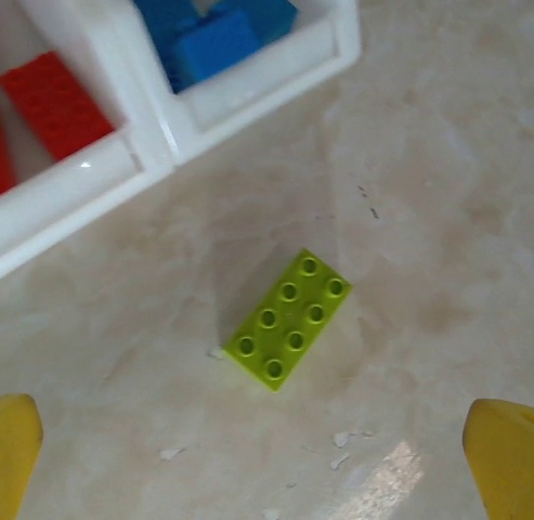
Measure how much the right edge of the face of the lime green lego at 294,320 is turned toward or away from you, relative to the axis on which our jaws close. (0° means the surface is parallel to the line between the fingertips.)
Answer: Away by 8 deg
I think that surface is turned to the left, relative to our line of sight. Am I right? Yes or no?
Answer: No
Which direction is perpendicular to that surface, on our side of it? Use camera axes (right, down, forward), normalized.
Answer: x=0.18, y=-0.25, z=-0.95
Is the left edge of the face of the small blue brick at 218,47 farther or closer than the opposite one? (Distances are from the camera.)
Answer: Closer
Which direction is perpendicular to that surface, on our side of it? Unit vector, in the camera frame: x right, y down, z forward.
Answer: x=0.42, y=0.27, z=-0.87
